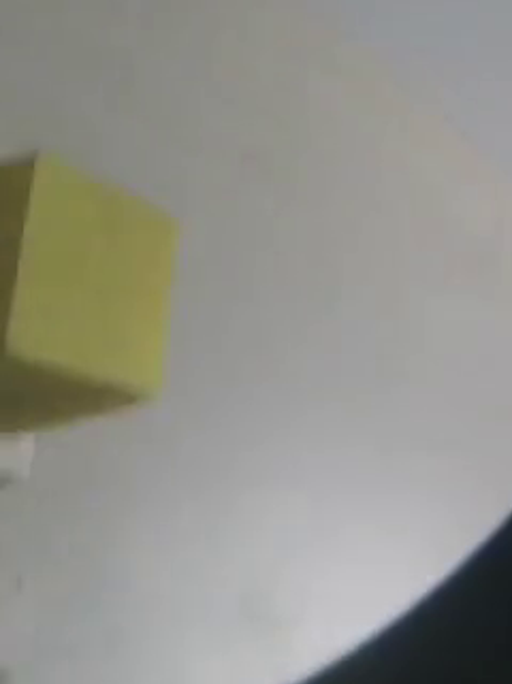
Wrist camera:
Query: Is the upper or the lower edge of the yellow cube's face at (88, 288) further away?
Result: the upper edge
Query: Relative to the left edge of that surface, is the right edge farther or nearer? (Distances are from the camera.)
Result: farther
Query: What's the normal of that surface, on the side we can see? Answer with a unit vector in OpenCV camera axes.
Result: x=0.80, y=-0.16, z=-0.58
